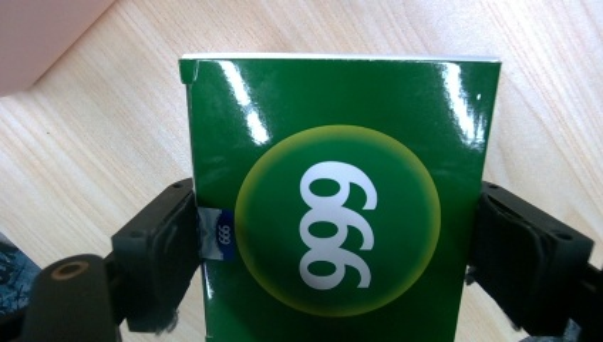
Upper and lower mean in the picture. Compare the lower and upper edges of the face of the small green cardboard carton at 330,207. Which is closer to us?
Upper
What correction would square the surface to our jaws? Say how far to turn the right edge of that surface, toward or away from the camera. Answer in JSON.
{"turn": "away", "degrees": 3}
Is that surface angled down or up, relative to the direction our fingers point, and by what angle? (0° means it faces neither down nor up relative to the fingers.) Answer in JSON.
{"direction": "up", "degrees": 2}
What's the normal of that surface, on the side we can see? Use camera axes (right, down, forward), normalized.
[-0.04, 0.27, -0.96]
